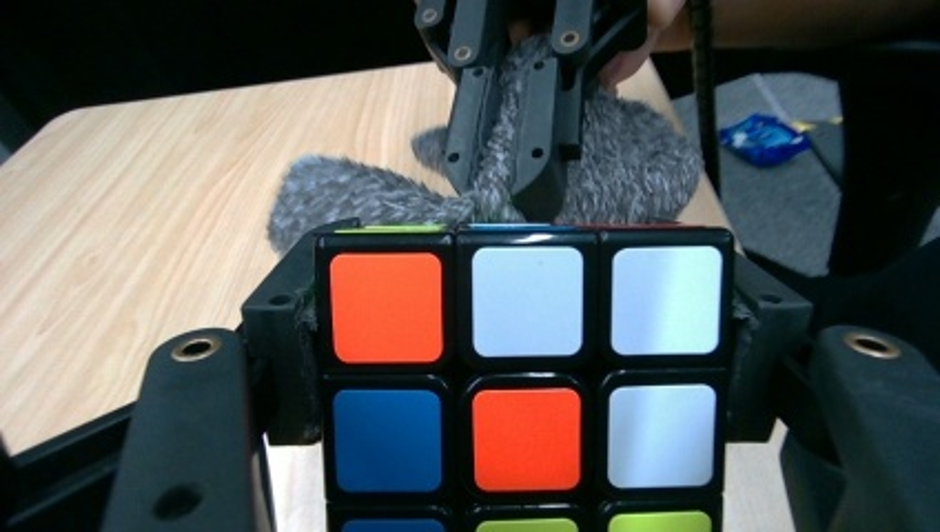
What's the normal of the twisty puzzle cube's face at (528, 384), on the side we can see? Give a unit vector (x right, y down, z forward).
(-0.02, 0.04, -1.00)

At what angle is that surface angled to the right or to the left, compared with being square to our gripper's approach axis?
left by 1°

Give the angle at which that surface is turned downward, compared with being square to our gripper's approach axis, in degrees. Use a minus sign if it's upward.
-15

